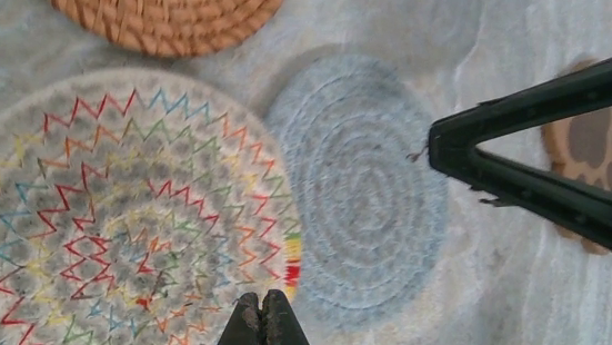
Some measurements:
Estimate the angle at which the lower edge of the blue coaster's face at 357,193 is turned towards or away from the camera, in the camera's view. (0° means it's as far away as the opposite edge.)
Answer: 2 degrees away
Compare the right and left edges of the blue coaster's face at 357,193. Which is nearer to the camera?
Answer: left
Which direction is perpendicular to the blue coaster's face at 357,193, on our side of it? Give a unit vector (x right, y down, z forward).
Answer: x=0.60, y=0.00, z=-0.80
